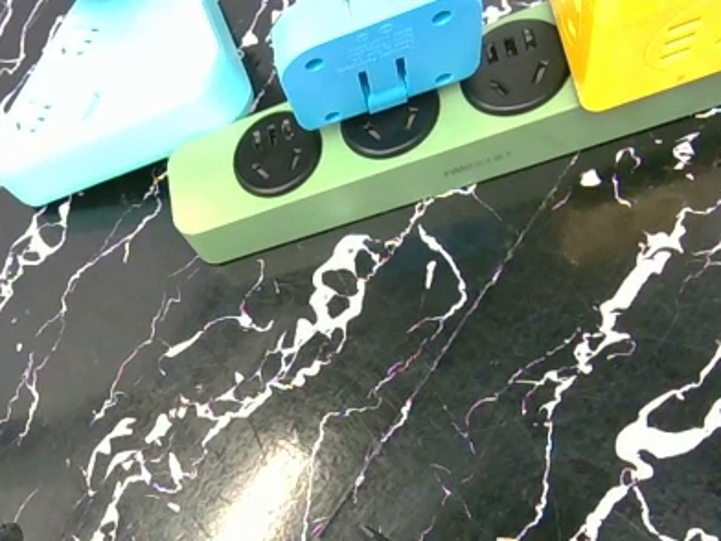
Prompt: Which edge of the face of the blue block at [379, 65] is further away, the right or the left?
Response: the right edge

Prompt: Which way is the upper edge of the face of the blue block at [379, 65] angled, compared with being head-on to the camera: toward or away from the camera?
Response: toward the camera

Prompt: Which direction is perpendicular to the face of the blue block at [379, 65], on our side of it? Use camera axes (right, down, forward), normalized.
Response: x=0.22, y=0.92, z=-0.33

